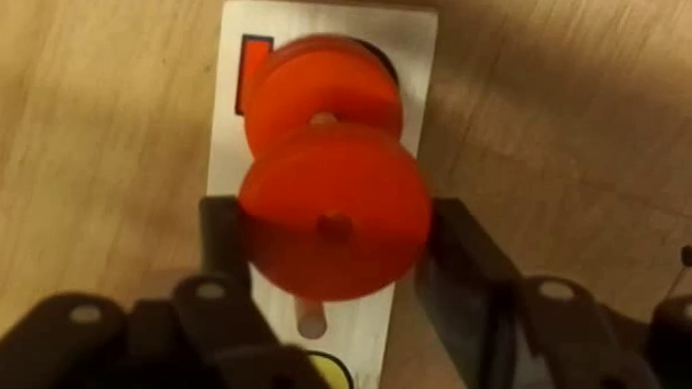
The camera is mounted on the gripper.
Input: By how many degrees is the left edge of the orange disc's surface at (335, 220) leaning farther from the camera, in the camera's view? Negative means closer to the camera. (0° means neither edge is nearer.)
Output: -3
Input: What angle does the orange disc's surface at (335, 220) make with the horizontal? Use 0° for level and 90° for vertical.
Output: 6°
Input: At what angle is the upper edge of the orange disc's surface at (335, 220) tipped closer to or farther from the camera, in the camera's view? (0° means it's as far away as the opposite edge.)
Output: closer to the camera by 18°
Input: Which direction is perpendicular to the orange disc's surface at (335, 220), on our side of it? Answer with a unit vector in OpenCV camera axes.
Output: [0.07, 0.27, -0.96]
